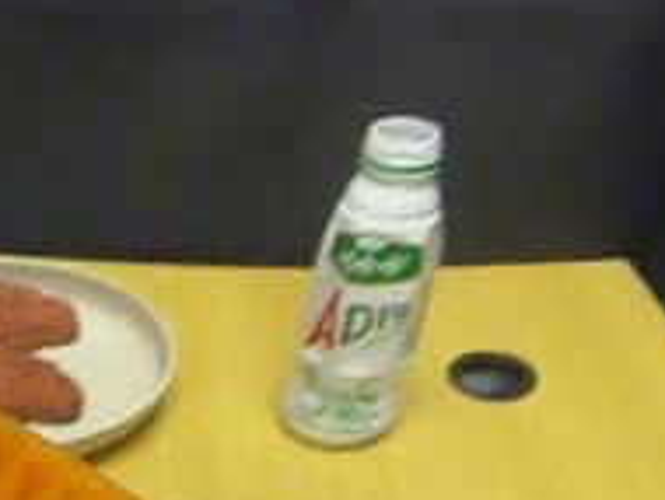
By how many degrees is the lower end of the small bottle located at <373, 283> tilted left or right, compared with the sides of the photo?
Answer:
left by 13°
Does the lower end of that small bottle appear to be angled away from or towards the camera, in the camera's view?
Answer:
away
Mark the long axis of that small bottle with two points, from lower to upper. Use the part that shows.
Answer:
<330, 446> and <405, 118>
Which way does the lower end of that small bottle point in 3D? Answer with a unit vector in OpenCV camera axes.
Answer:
x=-0.14, y=0.90, z=0.40
